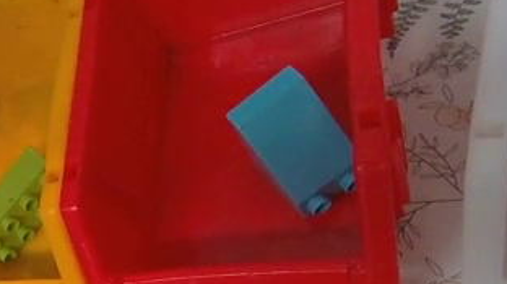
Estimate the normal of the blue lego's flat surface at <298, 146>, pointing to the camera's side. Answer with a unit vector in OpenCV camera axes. [0.06, 0.19, -0.98]
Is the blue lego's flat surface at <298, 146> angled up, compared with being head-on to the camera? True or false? False
